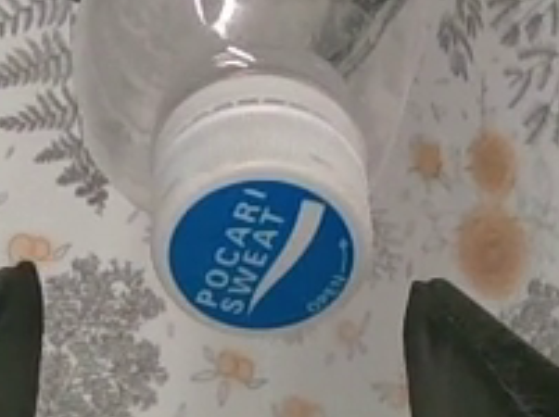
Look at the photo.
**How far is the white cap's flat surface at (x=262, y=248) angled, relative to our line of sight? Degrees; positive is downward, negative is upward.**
37

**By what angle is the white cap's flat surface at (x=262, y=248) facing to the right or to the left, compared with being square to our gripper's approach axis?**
right by 2°

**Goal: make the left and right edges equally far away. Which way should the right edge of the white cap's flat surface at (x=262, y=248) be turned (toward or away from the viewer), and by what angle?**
turn it toward the viewer by 3°

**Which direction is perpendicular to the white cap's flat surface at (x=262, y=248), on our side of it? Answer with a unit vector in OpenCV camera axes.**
(0.06, 0.57, -0.82)

